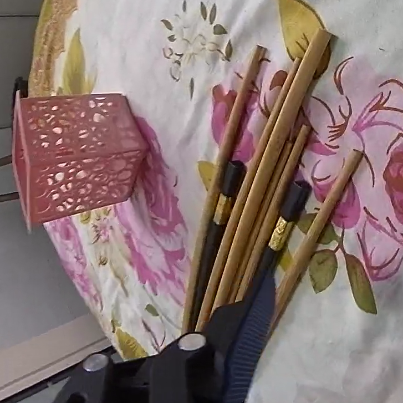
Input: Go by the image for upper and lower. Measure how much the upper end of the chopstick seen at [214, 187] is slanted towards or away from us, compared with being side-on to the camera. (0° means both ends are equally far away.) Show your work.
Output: Ends: upper [261, 46]; lower [183, 333]
Axis, lower to upper (right, down, forward): x=0.21, y=-0.83, z=-0.52
Result: 35° towards us
